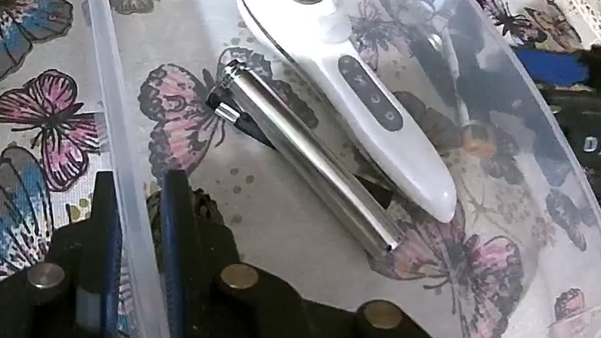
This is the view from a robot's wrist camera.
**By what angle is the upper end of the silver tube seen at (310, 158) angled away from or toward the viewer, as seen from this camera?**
4 deg away.

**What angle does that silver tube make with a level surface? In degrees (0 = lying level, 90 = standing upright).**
2 deg.

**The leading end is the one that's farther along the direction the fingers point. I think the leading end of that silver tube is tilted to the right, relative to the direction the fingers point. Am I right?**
No.

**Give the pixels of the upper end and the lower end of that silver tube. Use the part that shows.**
(226, 66) and (391, 251)

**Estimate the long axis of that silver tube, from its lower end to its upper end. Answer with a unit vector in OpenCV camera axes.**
[-0.66, -0.74, 0.07]

